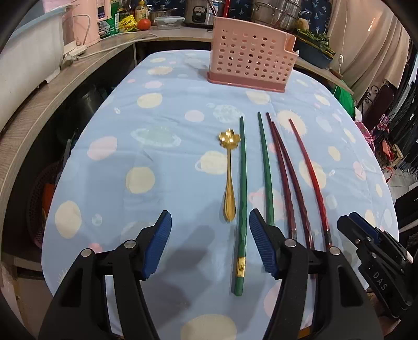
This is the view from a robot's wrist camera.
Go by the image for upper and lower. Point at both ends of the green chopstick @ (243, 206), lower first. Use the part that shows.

(238, 295) and (241, 116)

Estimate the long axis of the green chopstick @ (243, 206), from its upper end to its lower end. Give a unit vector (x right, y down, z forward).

[-0.11, 0.83, -0.55]

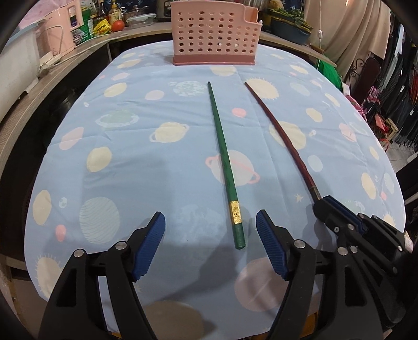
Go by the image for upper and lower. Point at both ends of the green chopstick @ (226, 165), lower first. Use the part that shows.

(241, 249) and (208, 82)

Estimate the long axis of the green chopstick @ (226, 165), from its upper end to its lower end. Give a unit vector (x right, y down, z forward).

[0.11, 0.85, -0.52]

